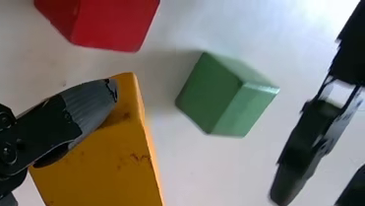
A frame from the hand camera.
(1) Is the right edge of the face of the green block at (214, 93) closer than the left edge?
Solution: yes
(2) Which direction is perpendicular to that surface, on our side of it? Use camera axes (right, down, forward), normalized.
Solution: [-0.54, -0.14, -0.83]
